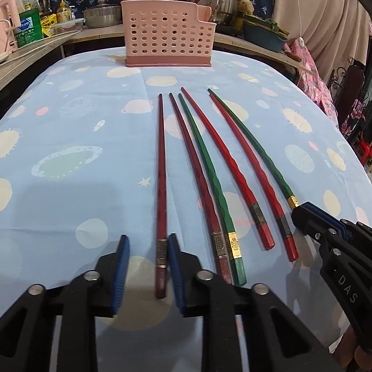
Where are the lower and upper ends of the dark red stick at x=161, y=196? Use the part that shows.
x=160, y=298 and x=160, y=93
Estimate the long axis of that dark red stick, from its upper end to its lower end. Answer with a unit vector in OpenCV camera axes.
(0.07, 0.82, -0.57)
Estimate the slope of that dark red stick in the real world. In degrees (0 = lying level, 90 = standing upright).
0 degrees
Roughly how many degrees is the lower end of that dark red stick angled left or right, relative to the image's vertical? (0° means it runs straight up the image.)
0 degrees
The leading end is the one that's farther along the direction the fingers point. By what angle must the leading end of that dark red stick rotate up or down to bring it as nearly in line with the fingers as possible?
turn it down by 41 degrees
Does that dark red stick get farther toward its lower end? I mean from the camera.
no
